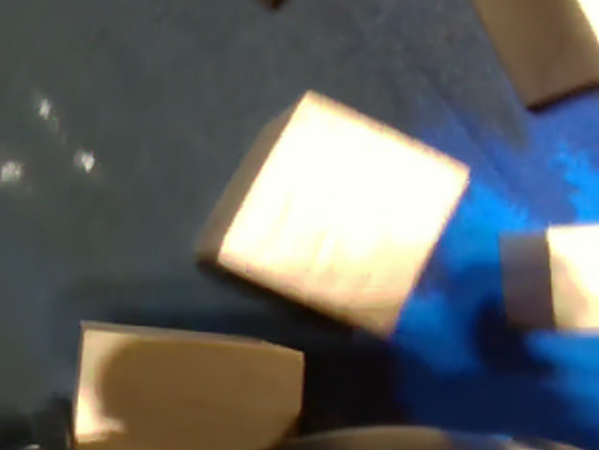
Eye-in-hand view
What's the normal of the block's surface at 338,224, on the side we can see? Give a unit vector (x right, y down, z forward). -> x=0.25, y=0.01, z=-0.97
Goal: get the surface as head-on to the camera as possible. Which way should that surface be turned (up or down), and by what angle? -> 0°
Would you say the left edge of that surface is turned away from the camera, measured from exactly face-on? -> no
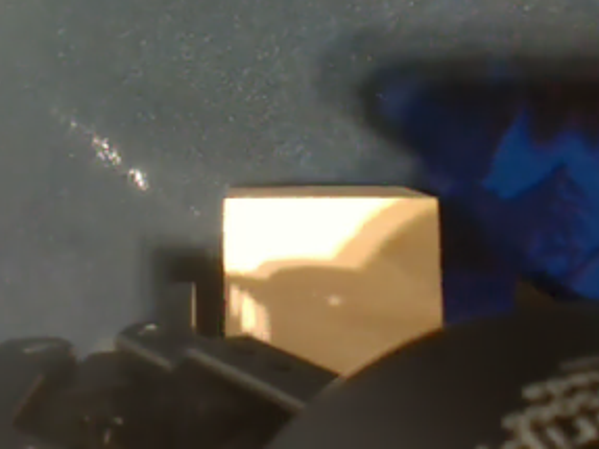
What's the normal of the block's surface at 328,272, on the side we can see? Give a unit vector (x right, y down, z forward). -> x=0.00, y=0.07, z=-1.00
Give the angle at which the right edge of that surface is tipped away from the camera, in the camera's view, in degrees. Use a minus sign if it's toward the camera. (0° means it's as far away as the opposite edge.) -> 2
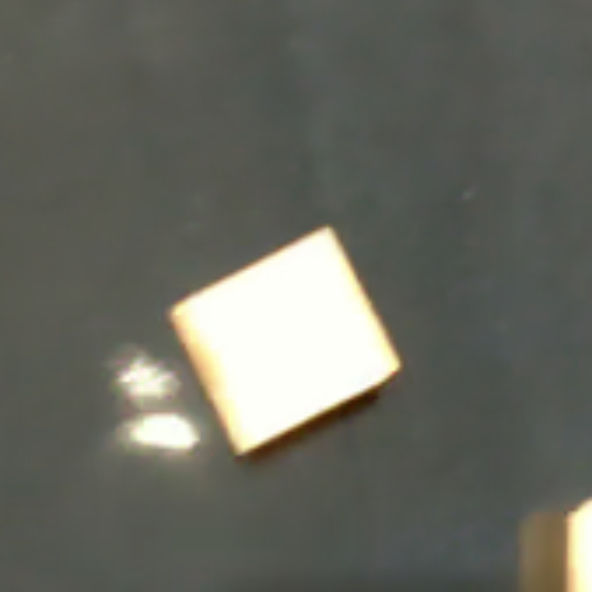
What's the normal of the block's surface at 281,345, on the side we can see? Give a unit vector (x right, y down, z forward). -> x=0.04, y=-0.15, z=-0.99
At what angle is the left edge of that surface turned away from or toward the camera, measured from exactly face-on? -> 2° toward the camera
